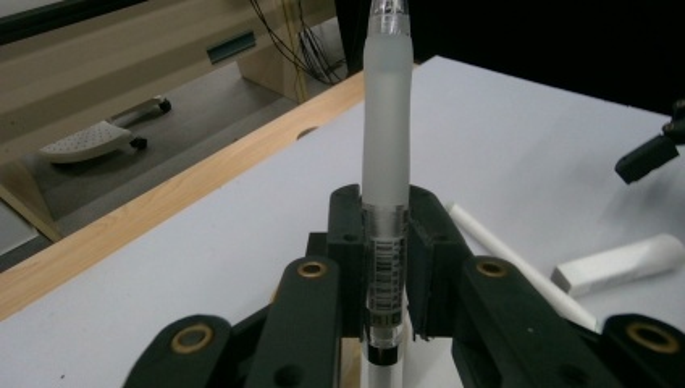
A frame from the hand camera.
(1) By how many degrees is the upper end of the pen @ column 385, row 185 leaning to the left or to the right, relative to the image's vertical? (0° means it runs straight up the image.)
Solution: 0°
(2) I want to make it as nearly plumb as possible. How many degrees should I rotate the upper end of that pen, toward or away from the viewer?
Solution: turn it 37° toward the viewer
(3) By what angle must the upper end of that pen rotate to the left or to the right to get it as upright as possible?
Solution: turn it 5° to the left
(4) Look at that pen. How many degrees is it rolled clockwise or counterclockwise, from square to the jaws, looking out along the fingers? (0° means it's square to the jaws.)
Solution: 1° counterclockwise
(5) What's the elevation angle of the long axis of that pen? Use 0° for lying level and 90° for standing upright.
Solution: 53°
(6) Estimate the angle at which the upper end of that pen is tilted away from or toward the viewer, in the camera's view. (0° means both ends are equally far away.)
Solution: 7° toward the viewer
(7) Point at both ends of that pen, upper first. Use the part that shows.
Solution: column 386, row 0 and column 384, row 366
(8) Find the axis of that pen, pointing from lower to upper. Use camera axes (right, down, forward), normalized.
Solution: [-0.01, -0.99, -0.12]
